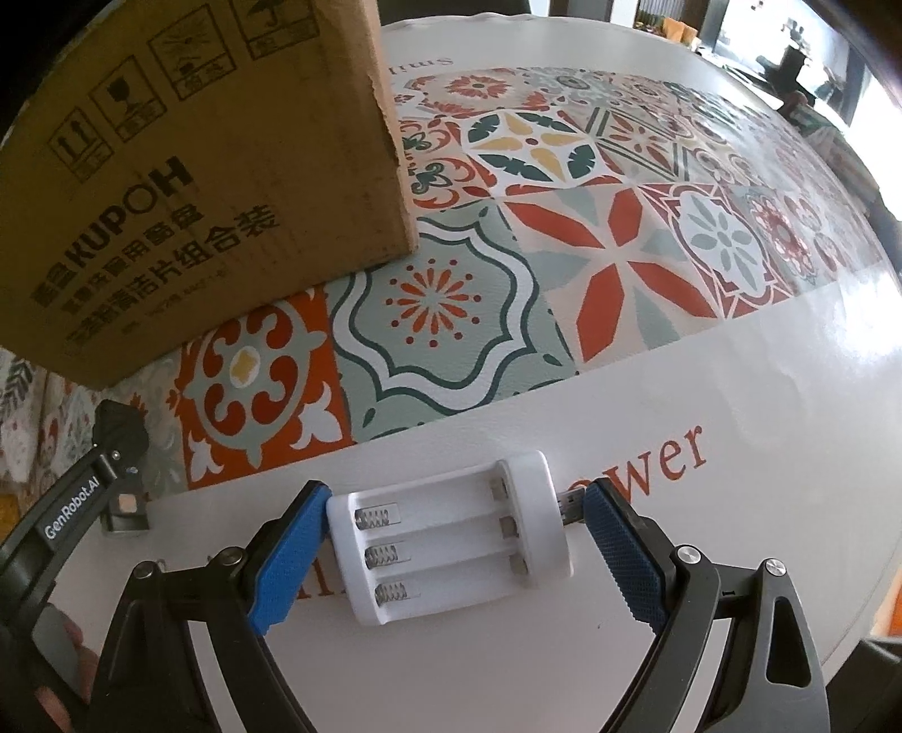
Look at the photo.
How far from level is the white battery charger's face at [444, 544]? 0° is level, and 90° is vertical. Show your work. Normal (right, down, forward): [-0.01, -0.34, -0.94]
Up: [-0.06, -0.33, -0.94]
Result: 3°
